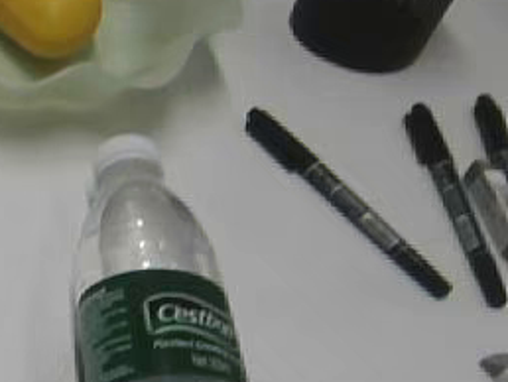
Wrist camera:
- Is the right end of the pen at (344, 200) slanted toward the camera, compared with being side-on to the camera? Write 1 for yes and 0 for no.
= 1
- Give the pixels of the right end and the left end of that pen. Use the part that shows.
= (446, 292) and (248, 114)
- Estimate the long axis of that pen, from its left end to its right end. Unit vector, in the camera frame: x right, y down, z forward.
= (0.63, 0.65, -0.42)
